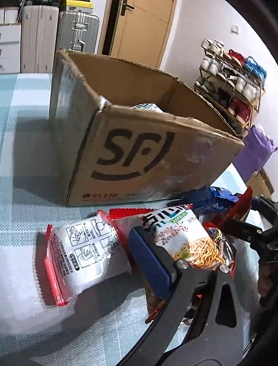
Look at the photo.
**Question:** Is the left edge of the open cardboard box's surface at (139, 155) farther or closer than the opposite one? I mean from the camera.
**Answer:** closer

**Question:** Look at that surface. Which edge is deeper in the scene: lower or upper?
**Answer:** lower

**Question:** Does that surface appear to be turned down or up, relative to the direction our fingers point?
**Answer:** down

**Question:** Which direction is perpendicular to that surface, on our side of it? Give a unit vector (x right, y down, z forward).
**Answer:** [0.36, 0.80, -0.48]

